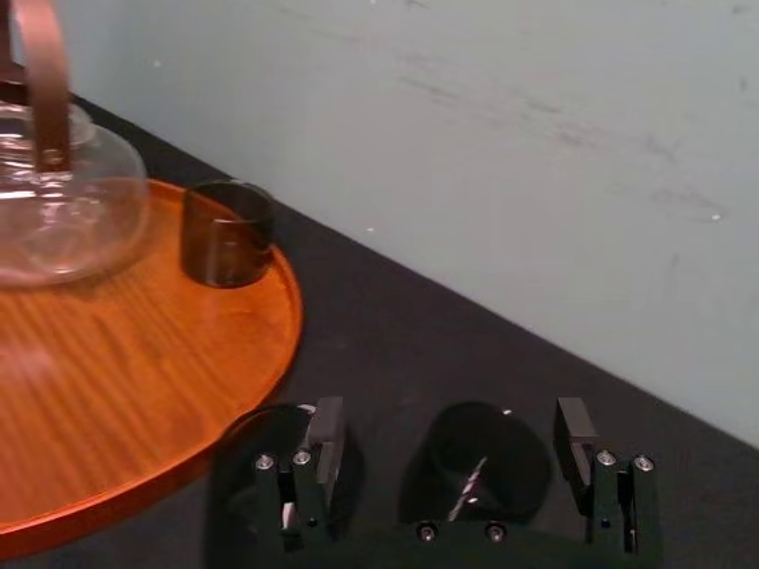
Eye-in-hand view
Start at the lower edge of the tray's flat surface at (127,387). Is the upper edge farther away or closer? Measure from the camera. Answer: farther away
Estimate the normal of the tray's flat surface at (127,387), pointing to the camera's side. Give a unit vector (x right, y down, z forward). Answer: x=0.23, y=-0.81, z=-0.54
